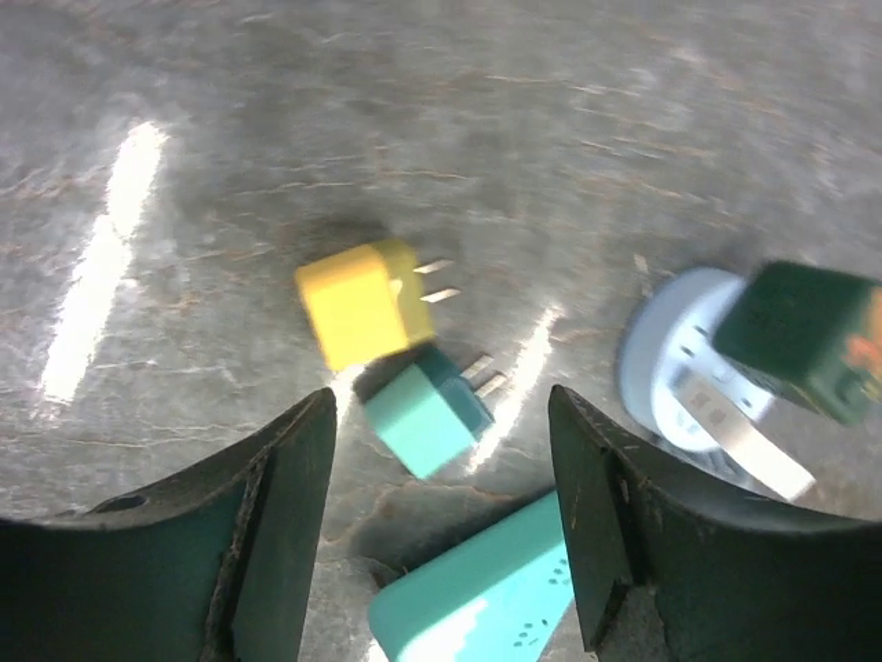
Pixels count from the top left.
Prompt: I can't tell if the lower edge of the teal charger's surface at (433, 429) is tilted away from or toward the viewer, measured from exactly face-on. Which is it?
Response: Away.

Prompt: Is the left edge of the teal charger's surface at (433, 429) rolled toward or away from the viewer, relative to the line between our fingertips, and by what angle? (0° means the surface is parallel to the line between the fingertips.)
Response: Toward by 21 degrees.

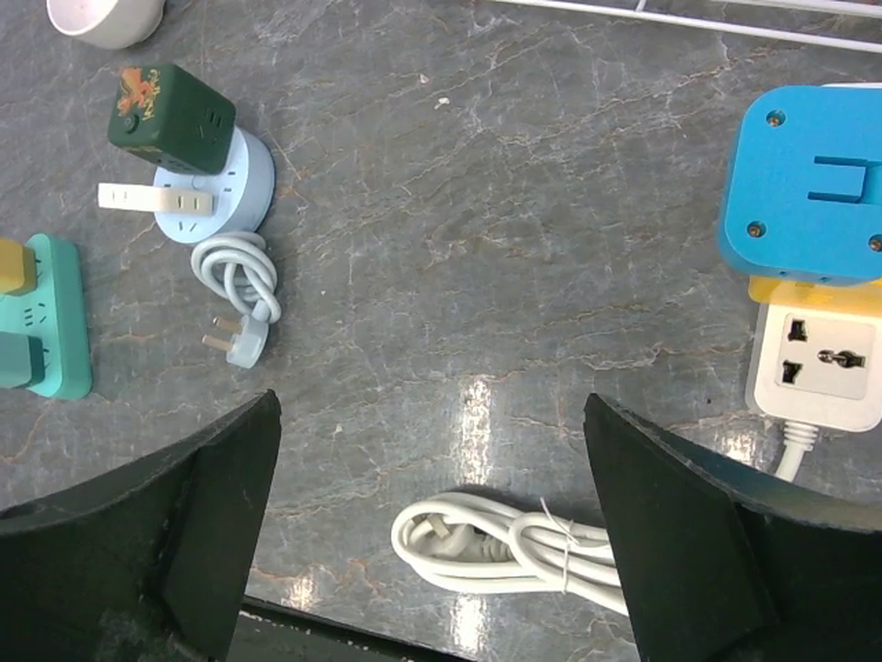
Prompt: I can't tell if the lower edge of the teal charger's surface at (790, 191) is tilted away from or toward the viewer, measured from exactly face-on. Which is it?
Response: Toward.

